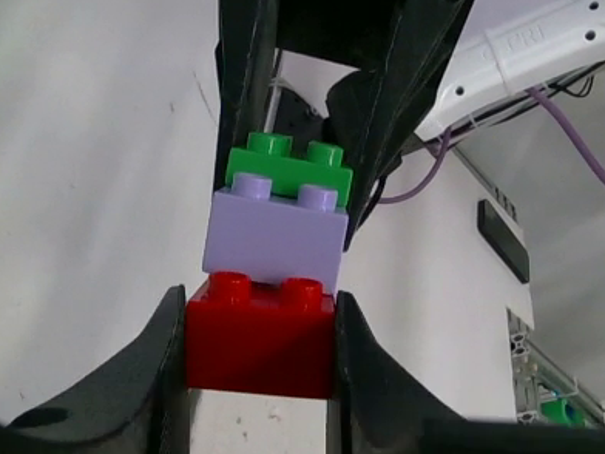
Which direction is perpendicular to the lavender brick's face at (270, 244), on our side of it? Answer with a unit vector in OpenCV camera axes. x=0.01, y=0.27, z=-0.96
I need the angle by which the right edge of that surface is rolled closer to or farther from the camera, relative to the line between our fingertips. 0 degrees.
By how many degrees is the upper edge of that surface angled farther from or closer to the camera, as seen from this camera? 17 degrees closer.
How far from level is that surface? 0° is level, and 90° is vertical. 62 degrees.
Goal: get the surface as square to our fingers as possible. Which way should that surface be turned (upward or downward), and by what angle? Turn it 35 degrees down.
